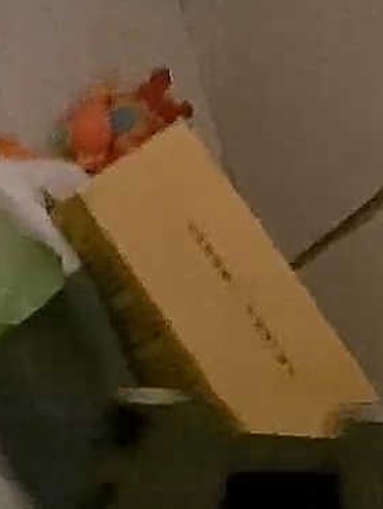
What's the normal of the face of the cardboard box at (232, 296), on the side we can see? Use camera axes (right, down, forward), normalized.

[0.47, -0.32, -0.82]

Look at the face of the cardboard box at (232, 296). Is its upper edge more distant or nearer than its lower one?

more distant

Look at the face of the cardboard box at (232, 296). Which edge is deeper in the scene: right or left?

right

